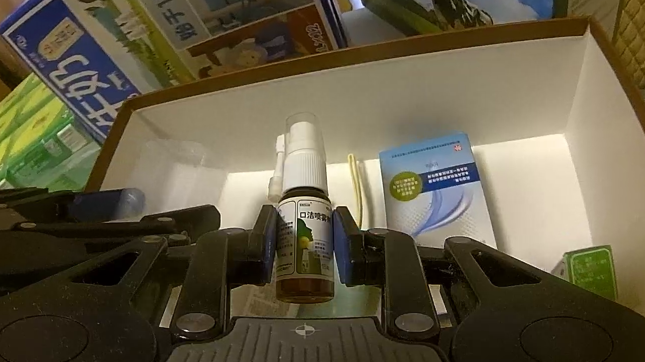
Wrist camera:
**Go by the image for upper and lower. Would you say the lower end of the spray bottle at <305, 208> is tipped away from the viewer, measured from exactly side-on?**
no

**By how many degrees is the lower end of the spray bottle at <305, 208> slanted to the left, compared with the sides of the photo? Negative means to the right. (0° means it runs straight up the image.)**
-1

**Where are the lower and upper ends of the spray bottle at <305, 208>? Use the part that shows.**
<307, 302> and <303, 113>

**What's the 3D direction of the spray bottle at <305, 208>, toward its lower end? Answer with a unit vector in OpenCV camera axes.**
[0.05, 0.84, -0.55]

